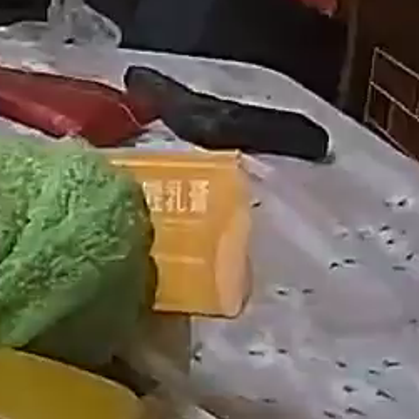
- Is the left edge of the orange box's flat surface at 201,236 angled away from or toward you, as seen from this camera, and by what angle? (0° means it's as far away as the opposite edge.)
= 8° away from me
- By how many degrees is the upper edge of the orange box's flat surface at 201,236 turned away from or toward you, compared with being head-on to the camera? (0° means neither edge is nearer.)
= 7° away from me
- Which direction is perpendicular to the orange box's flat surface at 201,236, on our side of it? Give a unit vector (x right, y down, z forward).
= x=-0.13, y=-0.14, z=-0.98
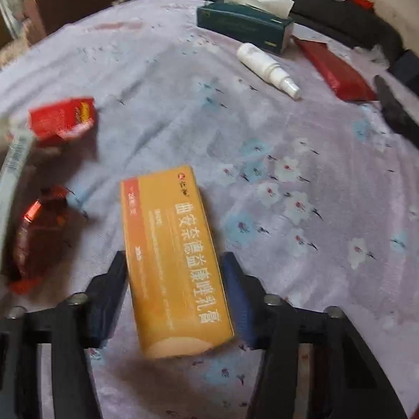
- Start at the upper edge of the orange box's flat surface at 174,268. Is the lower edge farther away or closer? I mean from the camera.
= closer
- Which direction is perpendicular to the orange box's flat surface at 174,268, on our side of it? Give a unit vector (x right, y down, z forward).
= x=0.09, y=-0.46, z=-0.88
